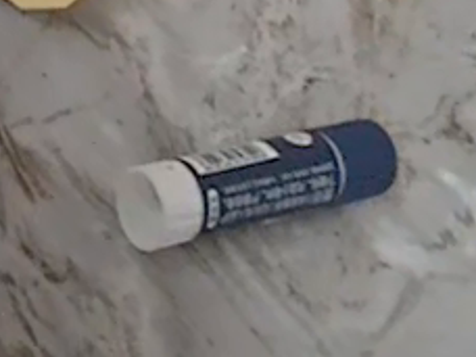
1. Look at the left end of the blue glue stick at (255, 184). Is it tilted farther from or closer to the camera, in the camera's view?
closer to the camera
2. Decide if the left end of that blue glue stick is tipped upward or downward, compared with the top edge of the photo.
downward
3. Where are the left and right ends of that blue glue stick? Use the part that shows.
(120, 214) and (398, 153)
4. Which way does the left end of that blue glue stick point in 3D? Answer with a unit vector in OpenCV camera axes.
(-0.75, 0.17, -0.63)
